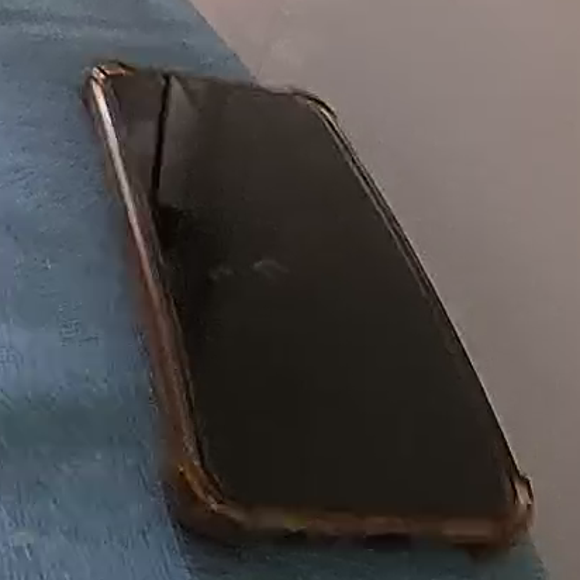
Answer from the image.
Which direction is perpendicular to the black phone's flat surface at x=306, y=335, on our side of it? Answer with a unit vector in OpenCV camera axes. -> (0.33, -0.74, -0.58)
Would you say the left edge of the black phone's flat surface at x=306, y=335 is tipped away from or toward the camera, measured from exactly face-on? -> toward the camera
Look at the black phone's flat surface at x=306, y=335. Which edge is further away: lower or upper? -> the upper edge
